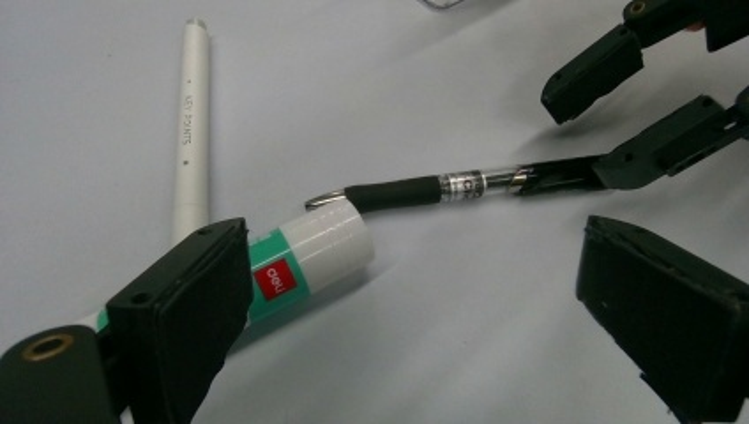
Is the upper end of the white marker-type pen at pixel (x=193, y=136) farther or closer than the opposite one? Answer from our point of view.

farther

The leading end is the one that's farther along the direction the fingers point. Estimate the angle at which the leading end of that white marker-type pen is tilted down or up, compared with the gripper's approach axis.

up by 42°

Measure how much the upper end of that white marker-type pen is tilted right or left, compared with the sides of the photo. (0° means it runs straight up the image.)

right by 2°

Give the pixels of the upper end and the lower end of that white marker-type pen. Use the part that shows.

(x=198, y=19) and (x=189, y=244)

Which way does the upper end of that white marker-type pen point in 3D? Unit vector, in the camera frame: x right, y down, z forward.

(-0.21, -0.84, 0.49)

